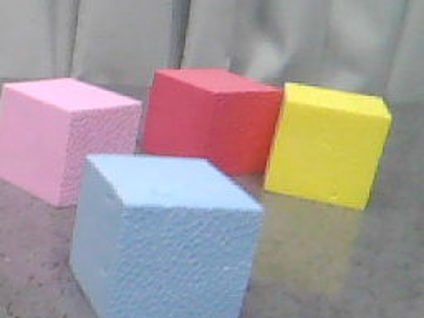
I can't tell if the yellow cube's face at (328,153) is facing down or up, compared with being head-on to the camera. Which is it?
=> down
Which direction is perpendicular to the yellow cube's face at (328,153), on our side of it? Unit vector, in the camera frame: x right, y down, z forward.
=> (-0.08, 0.30, -0.95)
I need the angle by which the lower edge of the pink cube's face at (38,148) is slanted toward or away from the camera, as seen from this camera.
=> 10 degrees away
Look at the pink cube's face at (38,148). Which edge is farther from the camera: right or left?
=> left
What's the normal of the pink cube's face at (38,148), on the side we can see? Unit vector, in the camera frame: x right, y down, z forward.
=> (-0.59, 0.13, -0.80)
